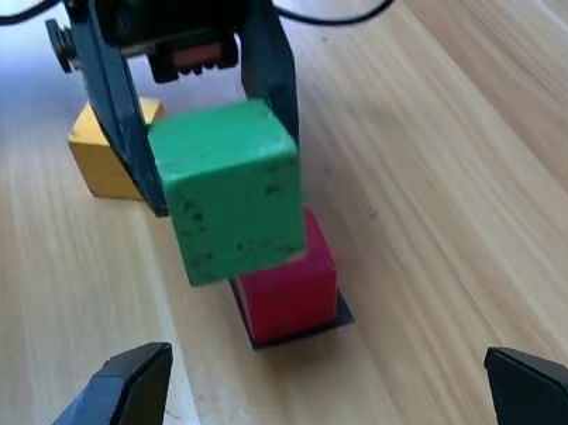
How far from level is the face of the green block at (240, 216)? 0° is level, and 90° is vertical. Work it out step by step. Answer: Normal (right, down, forward): (0.29, 0.47, -0.83)
Up: (-0.05, -0.69, -0.72)
Result: 74°.
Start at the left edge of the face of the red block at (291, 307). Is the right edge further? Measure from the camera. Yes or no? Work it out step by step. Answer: Normal (right, down, forward): (0.28, 0.67, -0.69)
Result: Yes.
